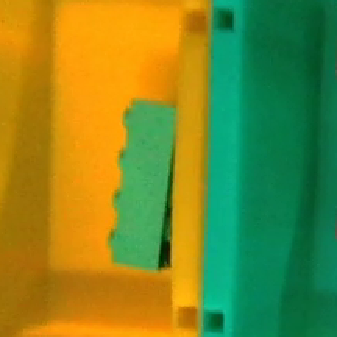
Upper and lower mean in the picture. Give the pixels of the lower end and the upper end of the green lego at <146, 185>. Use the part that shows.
<136, 268> and <156, 103>
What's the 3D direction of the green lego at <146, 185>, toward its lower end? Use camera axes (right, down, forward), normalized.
x=-0.12, y=0.99, z=0.08
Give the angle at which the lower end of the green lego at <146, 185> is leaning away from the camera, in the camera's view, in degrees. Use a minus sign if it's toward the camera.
6
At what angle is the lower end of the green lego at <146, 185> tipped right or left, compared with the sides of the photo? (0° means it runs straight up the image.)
7 degrees left
